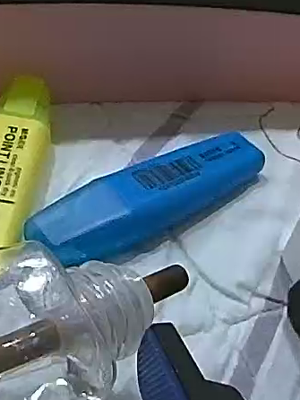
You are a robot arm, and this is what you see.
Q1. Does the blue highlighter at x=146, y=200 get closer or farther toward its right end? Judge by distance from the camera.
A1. farther

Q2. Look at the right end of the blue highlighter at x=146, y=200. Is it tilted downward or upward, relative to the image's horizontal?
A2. up

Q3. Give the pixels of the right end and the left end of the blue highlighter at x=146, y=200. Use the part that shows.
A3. x=259, y=146 and x=32, y=253

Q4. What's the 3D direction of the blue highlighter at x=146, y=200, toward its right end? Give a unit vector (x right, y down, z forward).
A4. x=0.71, y=-0.33, z=0.62

